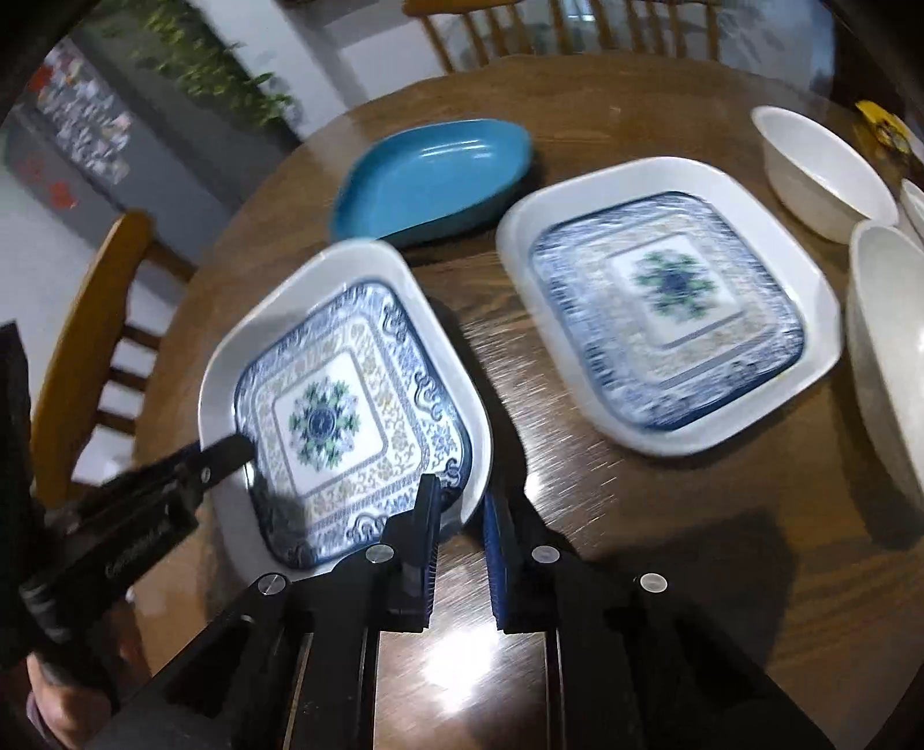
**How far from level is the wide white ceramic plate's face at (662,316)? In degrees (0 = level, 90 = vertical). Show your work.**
Normal (right, down, forward): (-0.28, -0.39, -0.88)
Up: (-0.29, -0.41, -0.87)
Result: 1 deg

